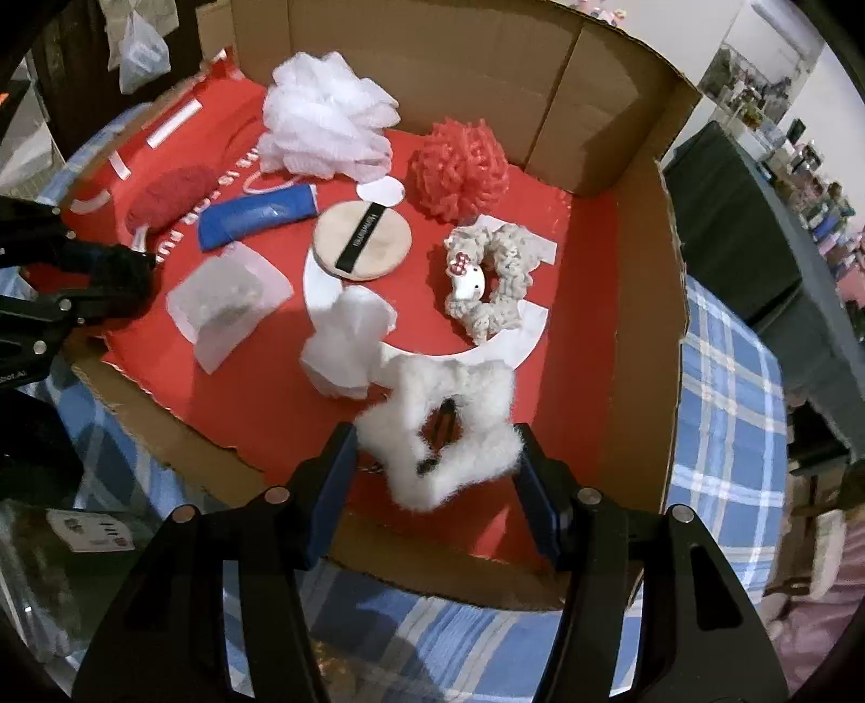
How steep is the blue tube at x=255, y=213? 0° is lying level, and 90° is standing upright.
1°

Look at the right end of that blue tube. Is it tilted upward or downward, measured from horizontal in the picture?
upward

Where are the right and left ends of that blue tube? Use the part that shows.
x=316, y=199 and x=196, y=232

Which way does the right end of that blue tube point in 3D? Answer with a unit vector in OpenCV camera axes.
[0.94, -0.23, 0.23]

